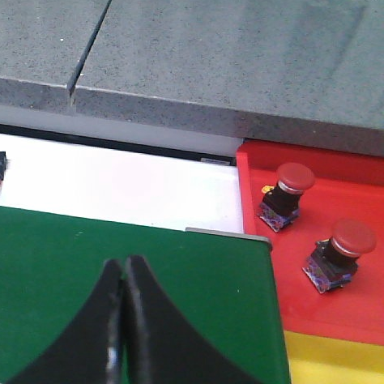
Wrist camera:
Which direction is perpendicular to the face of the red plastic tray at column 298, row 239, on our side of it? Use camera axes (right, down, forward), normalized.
x=0.18, y=-0.68, z=-0.71
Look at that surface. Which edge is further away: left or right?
Right.
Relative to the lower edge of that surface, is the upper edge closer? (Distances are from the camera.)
No.
